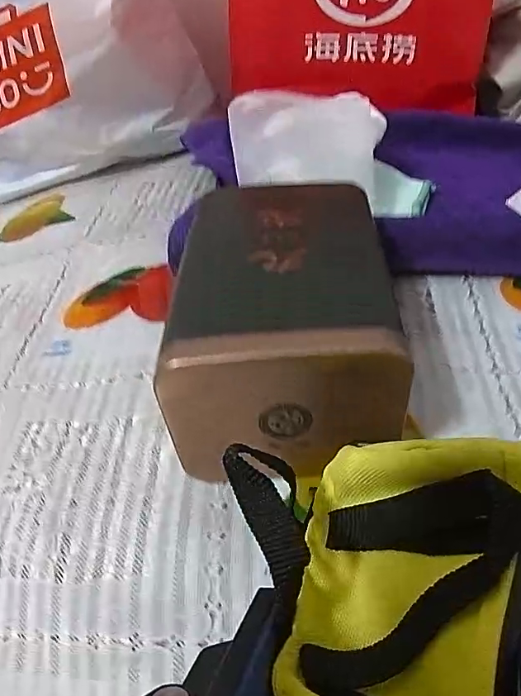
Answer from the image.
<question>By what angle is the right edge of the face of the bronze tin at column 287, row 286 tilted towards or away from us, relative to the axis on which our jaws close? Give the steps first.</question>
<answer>Normal (right, down, forward): [-0.10, -0.73, -0.68]
Line between the fingertips: [0.97, -0.02, -0.24]
Result: 5 degrees away</answer>
